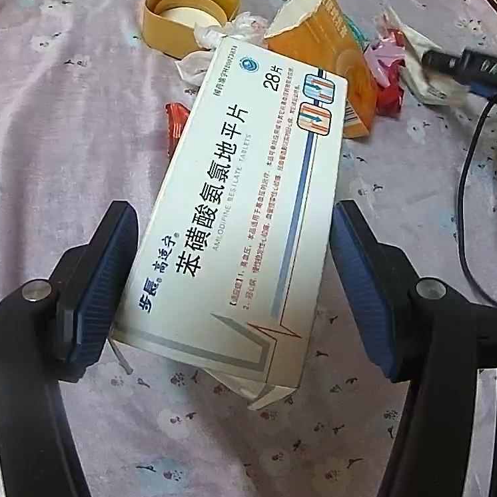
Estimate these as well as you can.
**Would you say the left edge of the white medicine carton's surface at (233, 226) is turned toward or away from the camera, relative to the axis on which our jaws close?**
Toward

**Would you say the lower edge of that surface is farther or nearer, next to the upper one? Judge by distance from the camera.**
Nearer

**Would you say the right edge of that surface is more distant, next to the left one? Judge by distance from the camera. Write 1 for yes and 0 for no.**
1

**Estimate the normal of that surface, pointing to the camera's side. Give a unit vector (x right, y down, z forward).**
[0.20, -0.34, -0.92]

